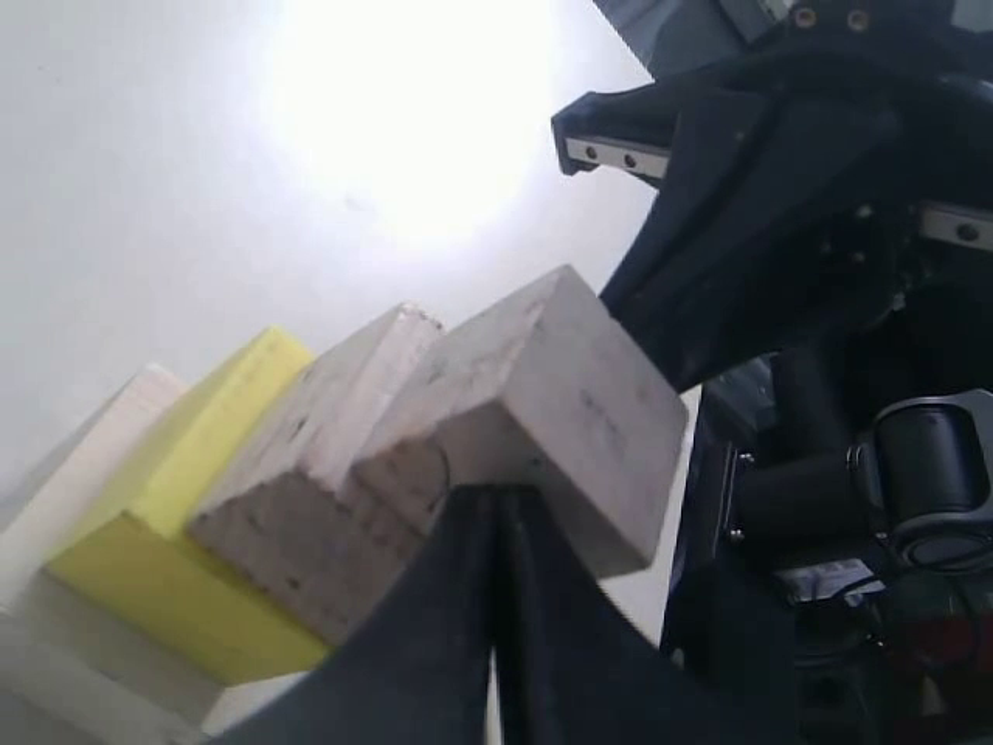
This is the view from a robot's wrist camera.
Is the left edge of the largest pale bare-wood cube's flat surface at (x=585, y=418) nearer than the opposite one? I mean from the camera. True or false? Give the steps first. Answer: Normal (right, down, forward): (0.67, -0.35, -0.65)
Result: True.
